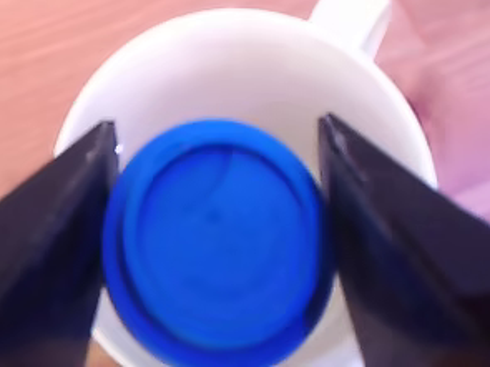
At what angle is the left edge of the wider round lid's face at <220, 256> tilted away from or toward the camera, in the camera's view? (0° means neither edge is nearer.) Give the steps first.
Normal (right, down, forward): x=0.15, y=-0.28, z=-0.95
Result: 7° toward
